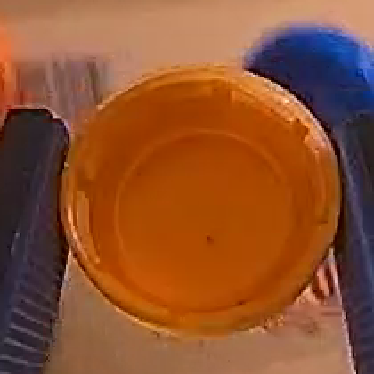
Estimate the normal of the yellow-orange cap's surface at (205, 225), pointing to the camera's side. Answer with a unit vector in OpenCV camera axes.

x=0.01, y=-0.07, z=-1.00

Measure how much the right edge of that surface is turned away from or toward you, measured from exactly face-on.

Away by 1°

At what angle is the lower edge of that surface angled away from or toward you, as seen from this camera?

Toward by 2°

